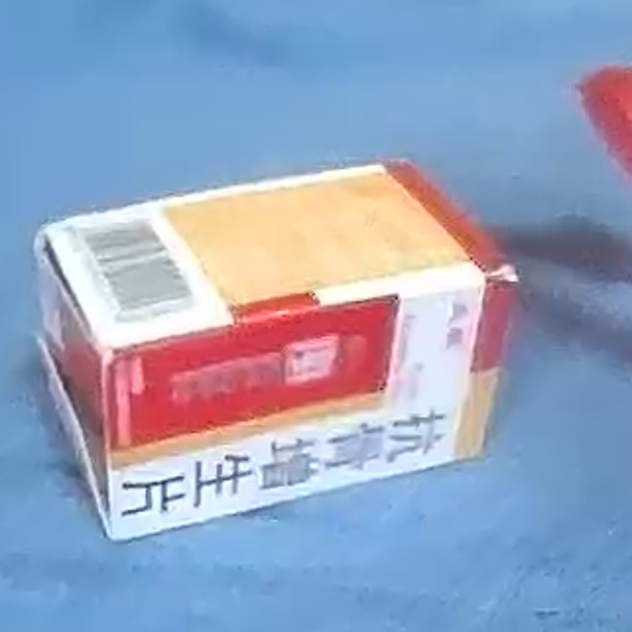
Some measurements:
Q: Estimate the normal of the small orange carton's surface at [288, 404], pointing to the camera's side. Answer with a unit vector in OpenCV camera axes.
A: x=0.38, y=0.50, z=-0.78
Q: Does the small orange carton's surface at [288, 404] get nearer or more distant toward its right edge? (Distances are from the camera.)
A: More distant.
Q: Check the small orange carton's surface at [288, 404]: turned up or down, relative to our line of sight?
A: Down.
